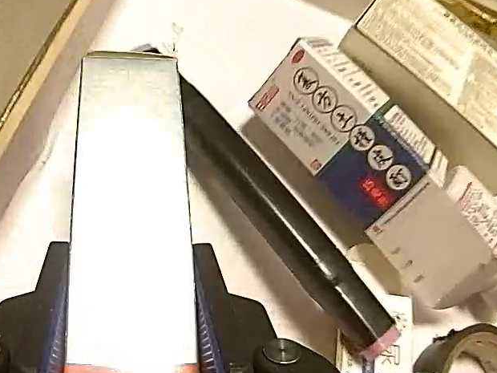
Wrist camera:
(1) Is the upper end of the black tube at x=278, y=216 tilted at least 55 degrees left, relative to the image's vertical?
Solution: no
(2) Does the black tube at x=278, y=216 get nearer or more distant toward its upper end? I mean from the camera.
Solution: more distant
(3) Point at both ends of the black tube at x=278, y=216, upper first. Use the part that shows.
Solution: x=171, y=84 and x=379, y=351
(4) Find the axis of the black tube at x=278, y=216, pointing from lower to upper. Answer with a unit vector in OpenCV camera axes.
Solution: (-0.60, -0.75, 0.29)
